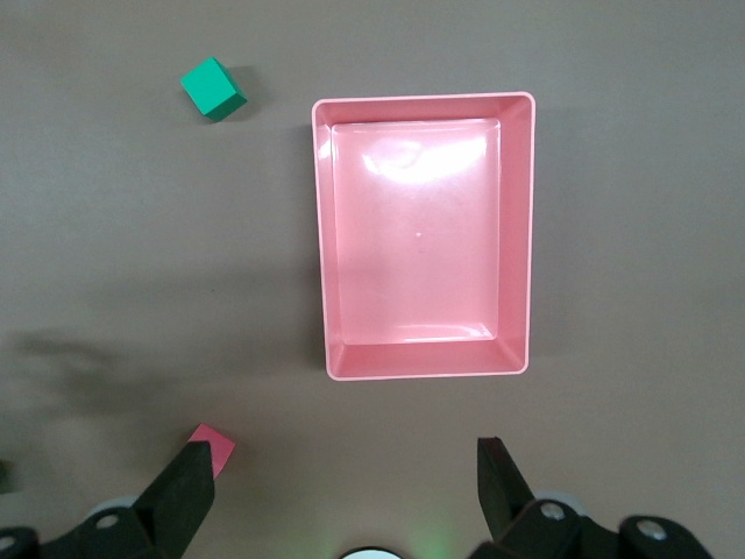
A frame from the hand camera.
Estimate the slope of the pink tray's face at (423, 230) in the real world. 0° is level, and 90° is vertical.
1 degree
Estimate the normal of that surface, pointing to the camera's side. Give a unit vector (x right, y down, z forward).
(-0.02, 0.19, -0.98)
